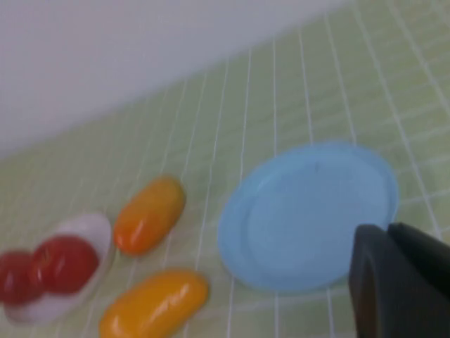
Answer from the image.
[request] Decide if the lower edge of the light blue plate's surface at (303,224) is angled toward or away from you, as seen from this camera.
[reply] Toward.
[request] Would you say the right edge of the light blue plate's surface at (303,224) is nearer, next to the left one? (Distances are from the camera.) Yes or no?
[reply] Yes.
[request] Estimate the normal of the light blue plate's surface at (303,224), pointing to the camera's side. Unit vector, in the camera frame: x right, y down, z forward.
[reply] x=-0.50, y=-0.70, z=-0.51
